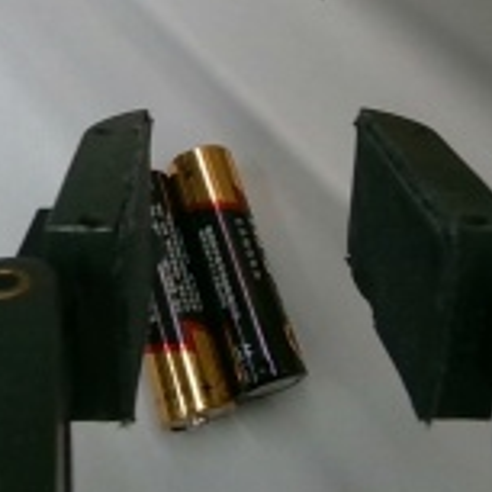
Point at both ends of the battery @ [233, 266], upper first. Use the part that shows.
[194, 149] and [274, 391]
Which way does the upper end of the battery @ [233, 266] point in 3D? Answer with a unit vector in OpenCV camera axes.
[-0.31, -0.90, 0.30]
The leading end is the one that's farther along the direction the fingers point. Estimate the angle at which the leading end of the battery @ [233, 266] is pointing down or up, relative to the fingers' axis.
43° up.
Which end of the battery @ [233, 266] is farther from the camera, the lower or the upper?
Upper.
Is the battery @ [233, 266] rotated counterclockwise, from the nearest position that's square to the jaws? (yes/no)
Yes.
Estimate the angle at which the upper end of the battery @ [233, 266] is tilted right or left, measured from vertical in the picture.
18° left.
